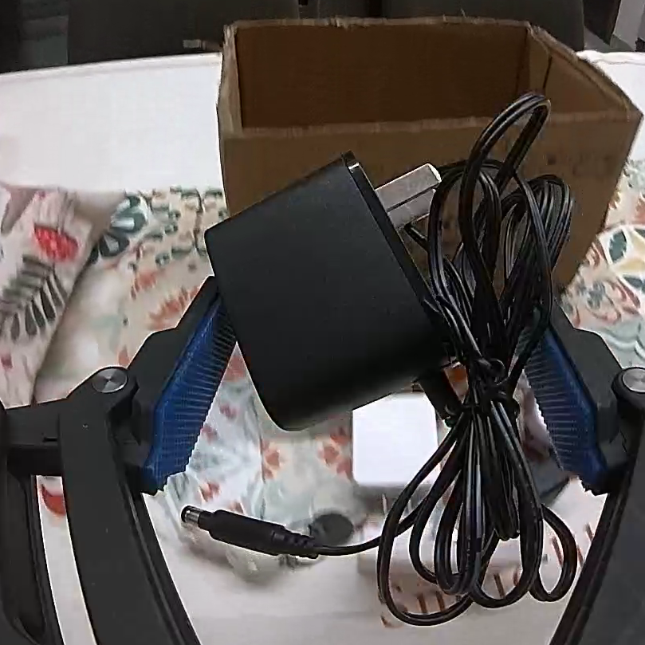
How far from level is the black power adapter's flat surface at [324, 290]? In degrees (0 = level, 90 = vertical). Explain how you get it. Normal (right, down, forward): [-0.22, -0.22, -0.95]
Up: [-0.02, -0.58, -0.82]
Result: 25 degrees
